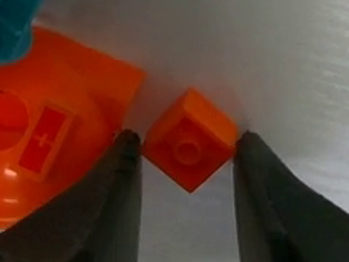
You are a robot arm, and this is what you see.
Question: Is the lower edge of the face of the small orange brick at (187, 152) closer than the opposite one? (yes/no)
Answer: No.

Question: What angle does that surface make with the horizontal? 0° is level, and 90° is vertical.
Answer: 0 deg.

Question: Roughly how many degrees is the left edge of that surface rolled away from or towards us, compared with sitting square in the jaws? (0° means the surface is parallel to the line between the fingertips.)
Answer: 5 deg away from us.

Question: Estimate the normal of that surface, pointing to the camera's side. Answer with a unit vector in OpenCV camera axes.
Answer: [-0.12, 0.45, -0.88]

